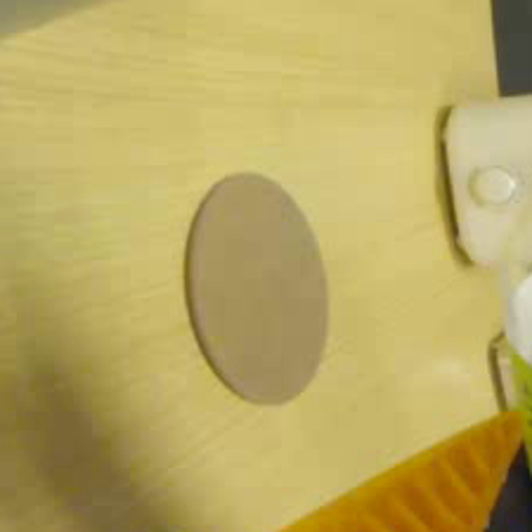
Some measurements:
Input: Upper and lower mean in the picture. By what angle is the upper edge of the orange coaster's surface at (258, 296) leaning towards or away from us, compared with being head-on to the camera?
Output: away from us by 7°
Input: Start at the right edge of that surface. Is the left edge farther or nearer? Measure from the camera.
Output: nearer
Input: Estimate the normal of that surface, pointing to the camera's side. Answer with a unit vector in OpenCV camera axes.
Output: x=0.85, y=-0.08, z=-0.52
